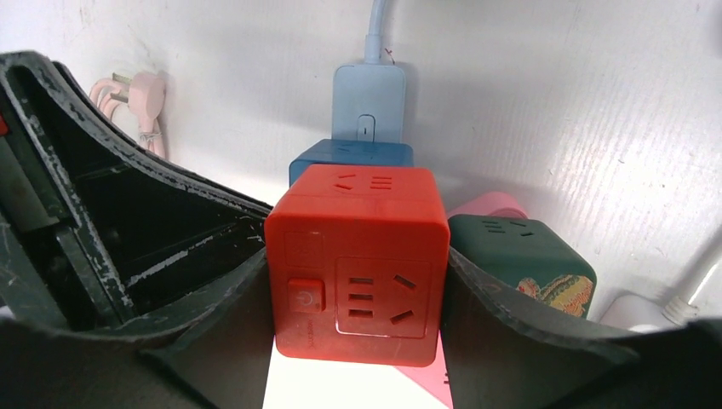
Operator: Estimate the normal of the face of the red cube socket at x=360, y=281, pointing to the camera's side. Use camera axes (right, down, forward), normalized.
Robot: x=-0.07, y=0.33, z=-0.94
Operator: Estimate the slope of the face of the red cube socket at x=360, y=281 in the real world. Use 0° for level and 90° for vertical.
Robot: 20 deg
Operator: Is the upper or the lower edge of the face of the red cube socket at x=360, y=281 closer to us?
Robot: the upper edge
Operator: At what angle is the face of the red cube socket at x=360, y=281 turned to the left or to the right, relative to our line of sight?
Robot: to the left by 5 deg
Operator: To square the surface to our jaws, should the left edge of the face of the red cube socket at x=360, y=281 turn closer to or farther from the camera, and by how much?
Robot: turn it closer to the camera by 4 deg
